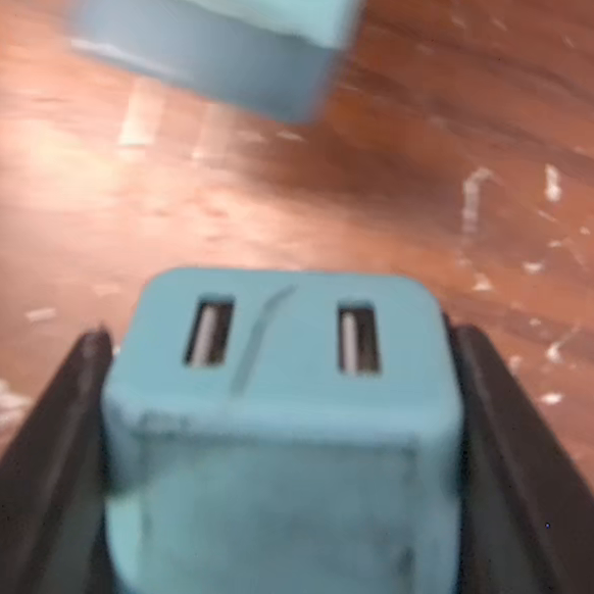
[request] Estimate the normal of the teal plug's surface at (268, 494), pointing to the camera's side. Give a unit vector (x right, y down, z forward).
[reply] (-0.02, 0.57, -0.82)
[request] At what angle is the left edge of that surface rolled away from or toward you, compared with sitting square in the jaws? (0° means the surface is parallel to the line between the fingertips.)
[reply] Away from me by 5°.
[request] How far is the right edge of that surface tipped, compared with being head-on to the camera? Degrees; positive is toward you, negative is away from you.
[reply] 5
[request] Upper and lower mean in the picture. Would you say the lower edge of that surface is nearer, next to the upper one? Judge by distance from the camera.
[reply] No.
